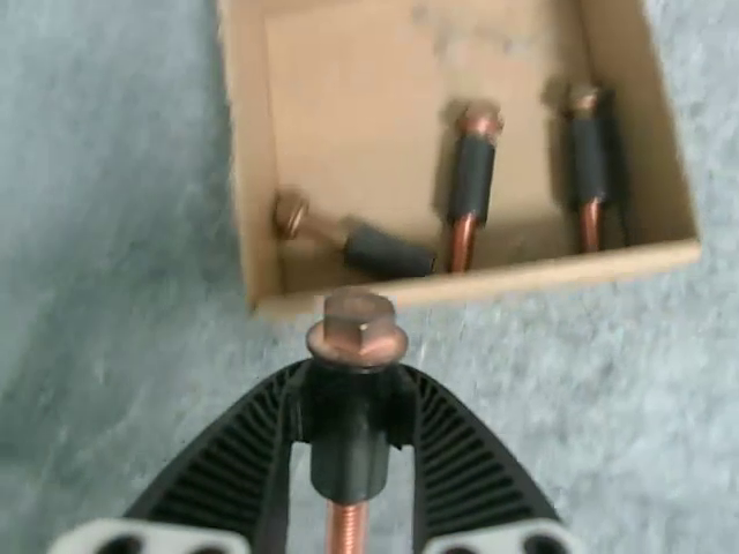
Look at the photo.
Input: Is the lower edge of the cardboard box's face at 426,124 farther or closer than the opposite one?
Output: Closer.
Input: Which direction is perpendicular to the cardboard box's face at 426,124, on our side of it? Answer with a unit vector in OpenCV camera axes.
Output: (-0.05, -0.20, -0.98)
